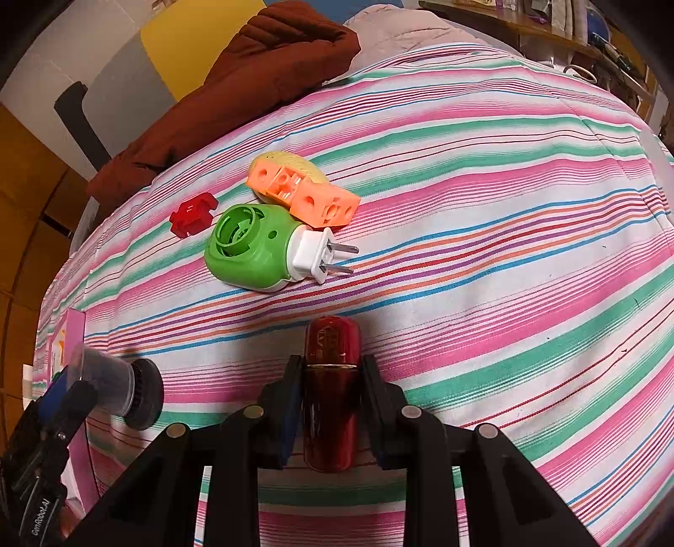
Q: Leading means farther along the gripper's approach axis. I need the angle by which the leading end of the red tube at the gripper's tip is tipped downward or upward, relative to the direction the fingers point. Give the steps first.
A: Ends: upper (332, 316); lower (327, 472)
Axis, lower to upper (right, down, forward): x=0.02, y=-0.92, z=0.39
Fingers: x=-0.02, y=-0.18, z=0.98
Result: Up by 56 degrees.
